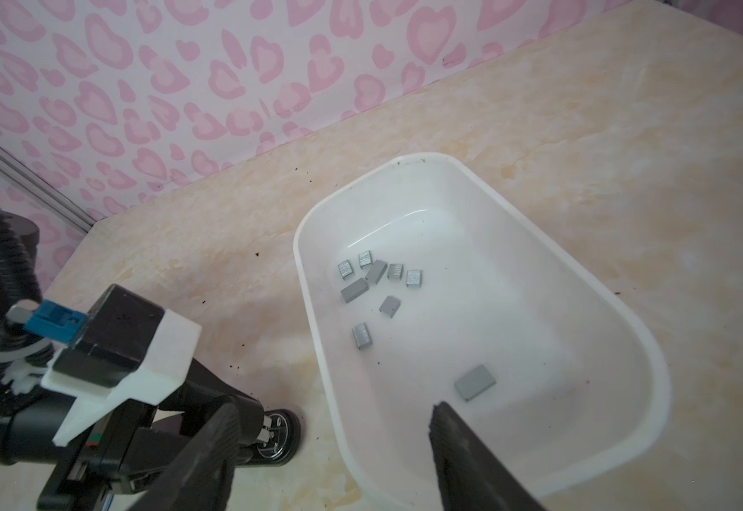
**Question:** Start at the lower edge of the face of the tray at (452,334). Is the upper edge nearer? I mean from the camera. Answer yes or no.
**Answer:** No

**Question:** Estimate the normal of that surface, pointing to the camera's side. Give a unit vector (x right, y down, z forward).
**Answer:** (-0.30, -0.60, -0.74)

